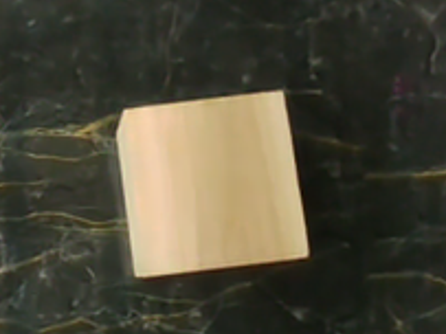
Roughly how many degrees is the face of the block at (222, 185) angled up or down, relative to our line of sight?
up by 4 degrees

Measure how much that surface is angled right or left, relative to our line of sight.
right by 6 degrees

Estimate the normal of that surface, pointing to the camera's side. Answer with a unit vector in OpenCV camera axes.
[0.10, -0.09, -0.99]

